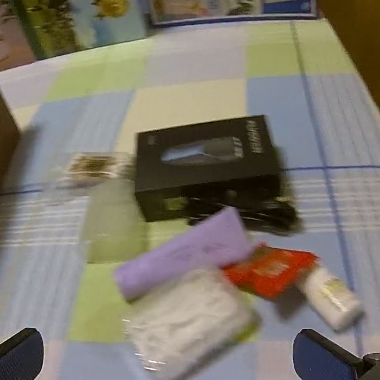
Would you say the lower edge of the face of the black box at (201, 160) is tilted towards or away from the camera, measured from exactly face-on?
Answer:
Towards.
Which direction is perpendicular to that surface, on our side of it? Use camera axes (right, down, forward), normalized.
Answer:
x=-0.15, y=-0.64, z=-0.76
